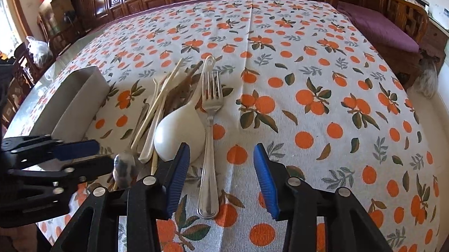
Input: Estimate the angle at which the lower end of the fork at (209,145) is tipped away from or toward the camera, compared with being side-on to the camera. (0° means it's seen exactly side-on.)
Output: 36 degrees toward the camera
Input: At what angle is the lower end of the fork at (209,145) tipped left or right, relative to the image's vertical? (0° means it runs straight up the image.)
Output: 2 degrees left
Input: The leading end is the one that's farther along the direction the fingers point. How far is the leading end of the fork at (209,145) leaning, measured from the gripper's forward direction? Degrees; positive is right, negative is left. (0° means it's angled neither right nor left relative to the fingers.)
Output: -1
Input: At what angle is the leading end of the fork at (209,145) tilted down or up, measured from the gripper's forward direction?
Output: 33 degrees up
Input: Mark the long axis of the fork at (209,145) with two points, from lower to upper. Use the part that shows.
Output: (208,218) and (213,70)
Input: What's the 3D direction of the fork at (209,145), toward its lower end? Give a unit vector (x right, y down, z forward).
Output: x=0.02, y=0.82, z=-0.58
